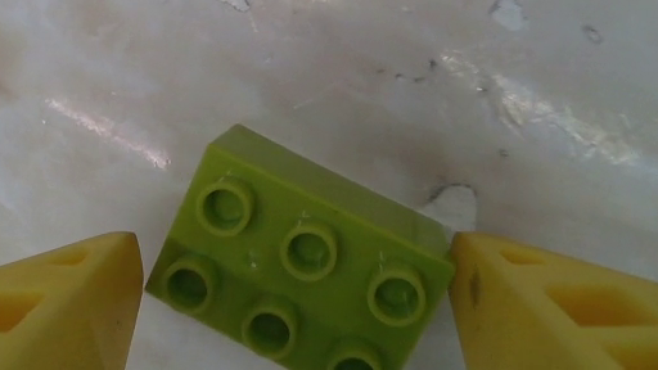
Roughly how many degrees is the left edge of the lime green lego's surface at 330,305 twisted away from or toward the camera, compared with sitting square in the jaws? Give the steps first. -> Normal (right, down, forward): (-0.06, 0.32, -0.95)
Line between the fingertips: (1.00, -0.01, 0.07)
Result: Away from the camera by 8 degrees.
